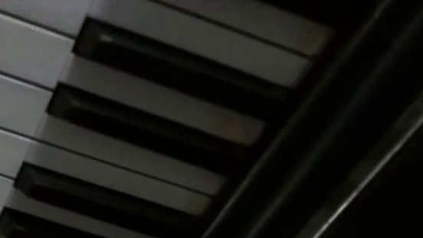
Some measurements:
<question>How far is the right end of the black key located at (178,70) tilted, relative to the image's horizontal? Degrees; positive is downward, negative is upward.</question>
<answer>21</answer>
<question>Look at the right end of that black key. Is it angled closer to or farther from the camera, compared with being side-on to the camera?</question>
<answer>farther from the camera</answer>
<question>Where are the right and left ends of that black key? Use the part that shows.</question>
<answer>(285,110) and (79,33)</answer>
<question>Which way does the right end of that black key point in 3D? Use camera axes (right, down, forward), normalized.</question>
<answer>x=0.81, y=0.36, z=0.47</answer>
